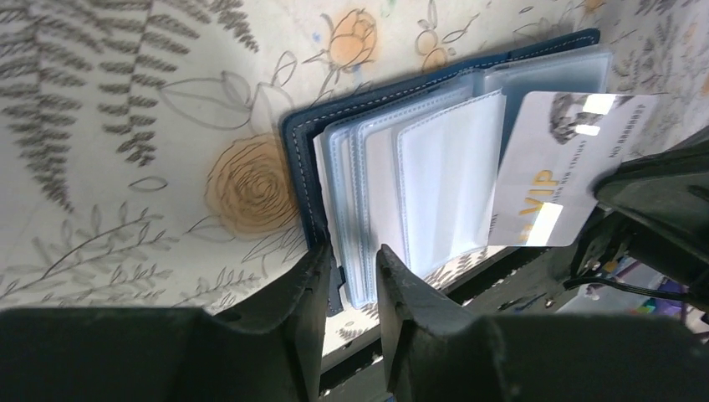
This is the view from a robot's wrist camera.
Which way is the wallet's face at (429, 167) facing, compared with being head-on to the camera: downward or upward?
Down.

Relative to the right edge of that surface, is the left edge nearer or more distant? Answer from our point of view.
Nearer.

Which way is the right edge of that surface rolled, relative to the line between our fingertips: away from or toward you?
Away.

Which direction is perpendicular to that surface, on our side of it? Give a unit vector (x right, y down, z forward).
(0.46, 0.49, -0.74)

